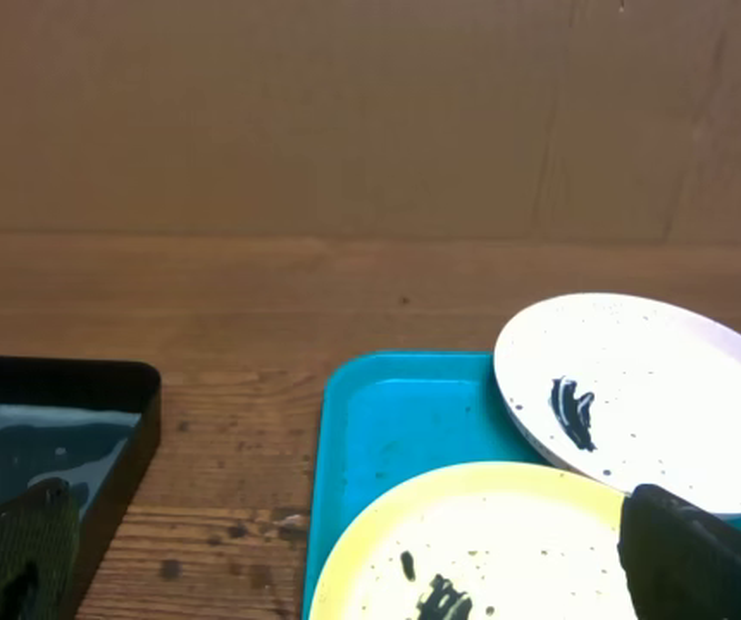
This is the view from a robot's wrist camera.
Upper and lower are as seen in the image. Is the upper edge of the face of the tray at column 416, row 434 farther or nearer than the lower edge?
farther
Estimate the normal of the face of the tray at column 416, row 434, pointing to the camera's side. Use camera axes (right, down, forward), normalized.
(0.03, -0.85, -0.52)
